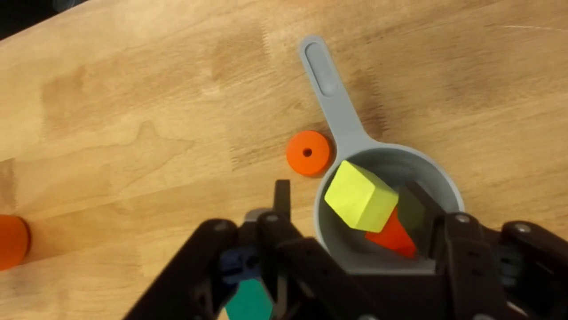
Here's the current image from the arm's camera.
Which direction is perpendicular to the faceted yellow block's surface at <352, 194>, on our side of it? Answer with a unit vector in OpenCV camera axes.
[-0.48, -0.09, -0.87]
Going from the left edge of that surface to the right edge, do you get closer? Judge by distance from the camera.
yep
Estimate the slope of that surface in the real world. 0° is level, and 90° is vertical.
12 degrees
